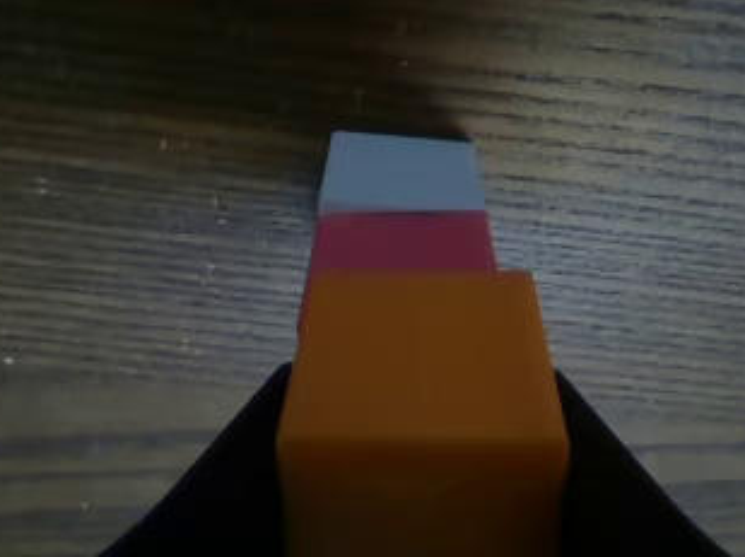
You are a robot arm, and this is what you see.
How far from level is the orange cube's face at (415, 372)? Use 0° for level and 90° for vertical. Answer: 83 degrees
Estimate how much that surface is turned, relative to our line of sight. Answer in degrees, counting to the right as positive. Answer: 3
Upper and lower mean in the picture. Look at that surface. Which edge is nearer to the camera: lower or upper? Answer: lower
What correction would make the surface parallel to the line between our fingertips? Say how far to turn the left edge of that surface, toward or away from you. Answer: turn it away from me by 3 degrees
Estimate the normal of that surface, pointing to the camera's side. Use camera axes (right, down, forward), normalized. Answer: x=0.00, y=-0.76, z=-0.65
